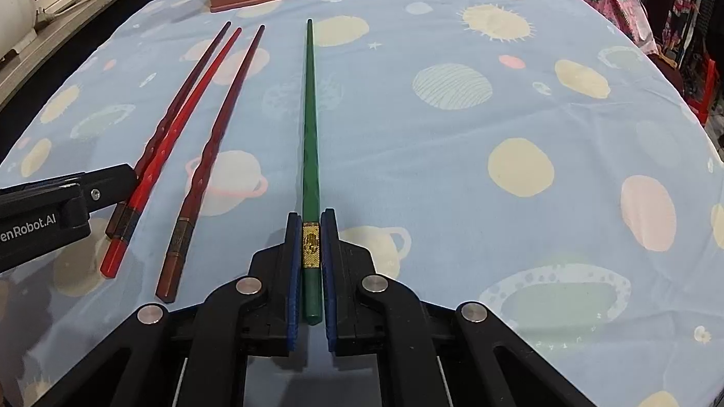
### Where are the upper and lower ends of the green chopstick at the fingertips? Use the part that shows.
x=309, y=19 and x=311, y=324

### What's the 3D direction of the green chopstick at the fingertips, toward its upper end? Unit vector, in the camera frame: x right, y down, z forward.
x=-0.11, y=-0.79, z=0.60

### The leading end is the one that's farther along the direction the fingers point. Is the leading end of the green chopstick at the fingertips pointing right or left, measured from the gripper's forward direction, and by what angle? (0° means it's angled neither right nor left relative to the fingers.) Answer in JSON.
{"direction": "left", "degrees": 1}

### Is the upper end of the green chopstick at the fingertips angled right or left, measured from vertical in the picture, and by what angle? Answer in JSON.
{"direction": "none", "degrees": 0}

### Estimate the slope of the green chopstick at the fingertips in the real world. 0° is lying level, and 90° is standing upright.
3 degrees

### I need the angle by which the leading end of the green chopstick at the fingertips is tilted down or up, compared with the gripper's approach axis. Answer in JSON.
{"direction": "up", "degrees": 27}

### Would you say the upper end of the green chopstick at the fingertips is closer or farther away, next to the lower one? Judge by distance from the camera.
farther away

